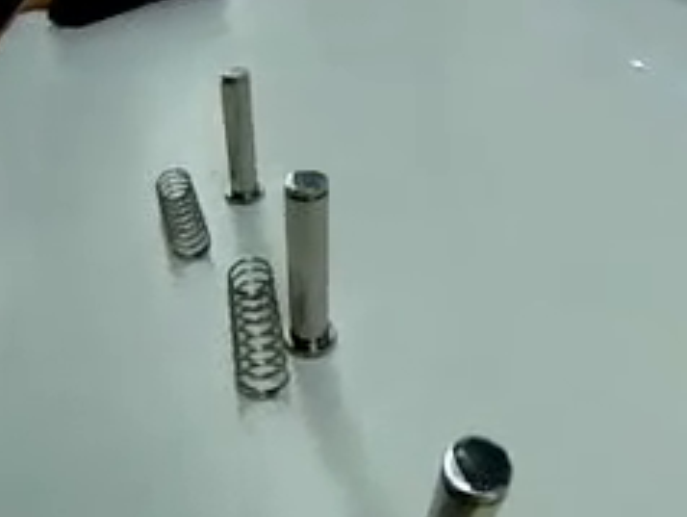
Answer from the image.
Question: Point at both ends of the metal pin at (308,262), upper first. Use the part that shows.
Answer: (307,171) and (310,354)

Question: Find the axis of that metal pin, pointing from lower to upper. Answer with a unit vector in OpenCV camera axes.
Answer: [0.02, -0.79, -0.61]

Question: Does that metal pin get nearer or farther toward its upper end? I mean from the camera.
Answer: Nearer.

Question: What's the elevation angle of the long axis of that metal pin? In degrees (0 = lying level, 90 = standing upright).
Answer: 89 degrees.

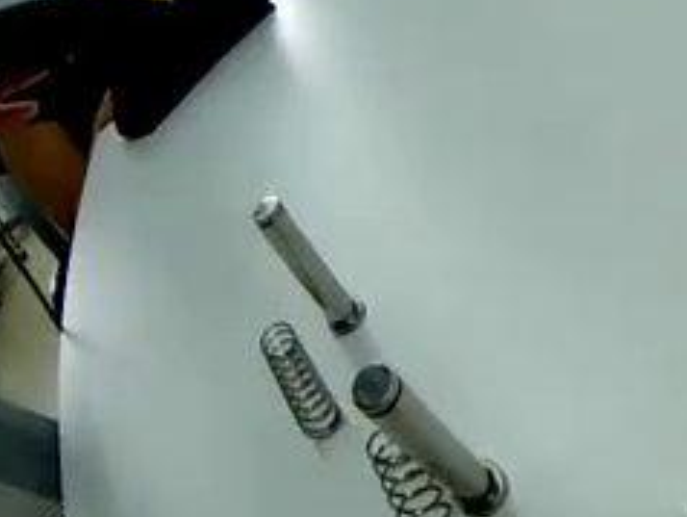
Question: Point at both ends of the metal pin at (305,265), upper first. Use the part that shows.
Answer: (259,201) and (355,326)

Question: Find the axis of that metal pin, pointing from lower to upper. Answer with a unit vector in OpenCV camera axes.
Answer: [-0.50, -0.65, -0.57]

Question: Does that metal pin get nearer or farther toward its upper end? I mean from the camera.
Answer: Nearer.

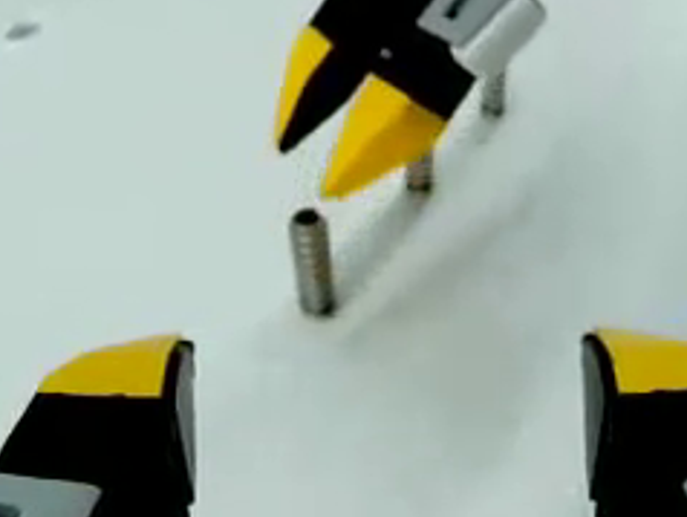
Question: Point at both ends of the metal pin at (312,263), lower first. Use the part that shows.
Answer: (318,317) and (305,208)

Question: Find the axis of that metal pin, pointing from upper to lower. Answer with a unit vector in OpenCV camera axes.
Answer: [0.04, 0.67, 0.74]

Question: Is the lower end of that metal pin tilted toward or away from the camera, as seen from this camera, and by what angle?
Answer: 48 degrees away from the camera.

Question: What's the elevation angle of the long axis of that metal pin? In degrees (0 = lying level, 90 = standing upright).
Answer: 89 degrees.

